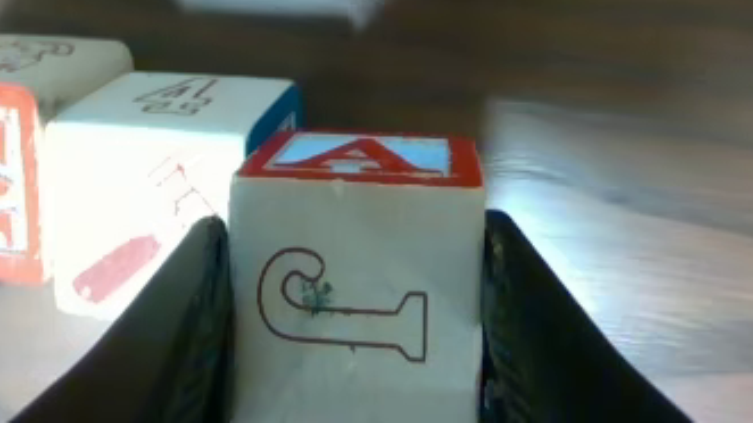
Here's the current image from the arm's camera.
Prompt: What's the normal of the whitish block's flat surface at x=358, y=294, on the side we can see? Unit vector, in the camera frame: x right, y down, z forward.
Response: x=-0.02, y=0.23, z=-0.97

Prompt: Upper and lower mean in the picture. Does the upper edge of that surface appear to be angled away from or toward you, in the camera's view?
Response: Toward.

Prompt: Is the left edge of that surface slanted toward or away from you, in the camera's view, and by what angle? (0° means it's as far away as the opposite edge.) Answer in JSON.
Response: {"direction": "away", "degrees": 3}

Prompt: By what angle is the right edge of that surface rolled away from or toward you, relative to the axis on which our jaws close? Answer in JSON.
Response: {"direction": "toward", "degrees": 3}

